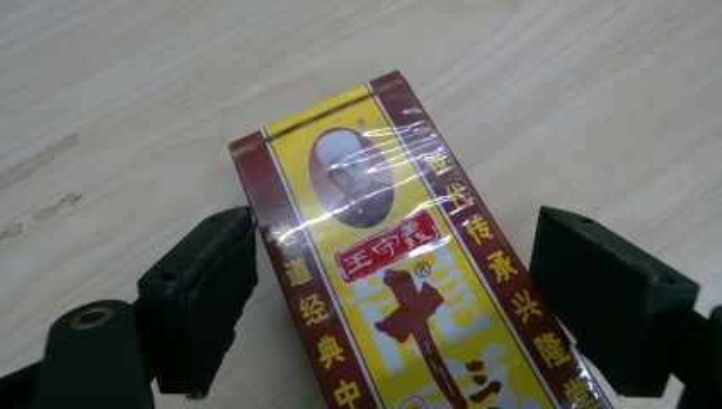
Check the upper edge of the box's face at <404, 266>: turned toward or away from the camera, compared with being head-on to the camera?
away
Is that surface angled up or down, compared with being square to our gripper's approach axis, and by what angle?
36° up
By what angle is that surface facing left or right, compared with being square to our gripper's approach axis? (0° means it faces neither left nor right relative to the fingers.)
6° left
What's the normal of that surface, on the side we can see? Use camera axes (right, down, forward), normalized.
(-0.08, -0.32, -0.94)
